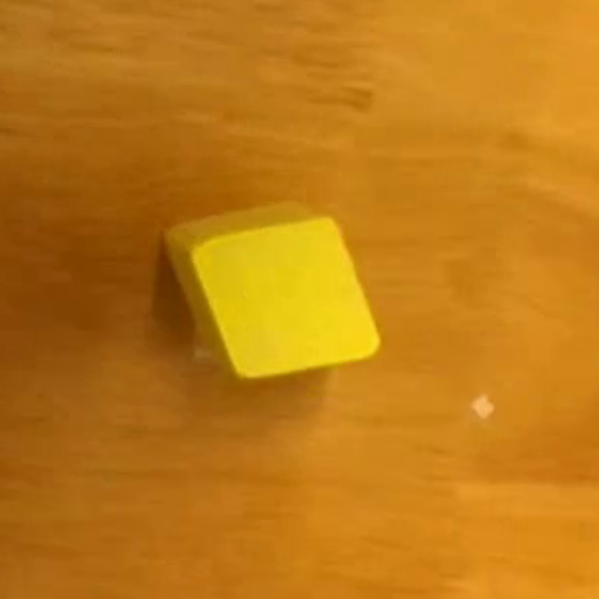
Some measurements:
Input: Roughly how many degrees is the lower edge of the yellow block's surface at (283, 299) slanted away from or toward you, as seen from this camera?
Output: 8 degrees toward me.
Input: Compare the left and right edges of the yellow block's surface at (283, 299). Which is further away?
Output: The right edge.
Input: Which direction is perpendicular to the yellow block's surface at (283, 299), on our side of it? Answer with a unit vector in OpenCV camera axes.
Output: [0.31, -0.13, -0.94]
